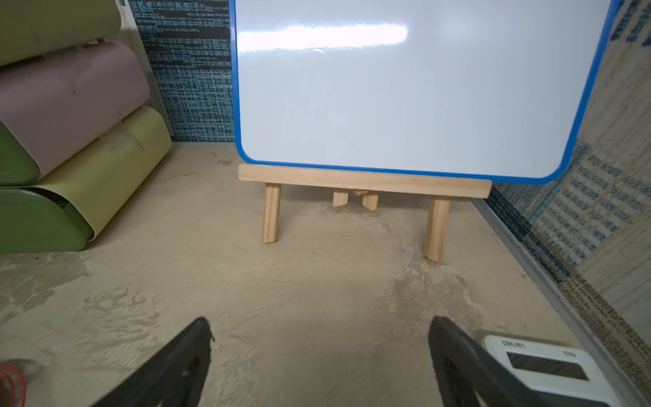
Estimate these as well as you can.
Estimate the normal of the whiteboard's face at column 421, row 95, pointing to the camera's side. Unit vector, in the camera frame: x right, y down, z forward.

[-0.06, 0.28, -0.96]

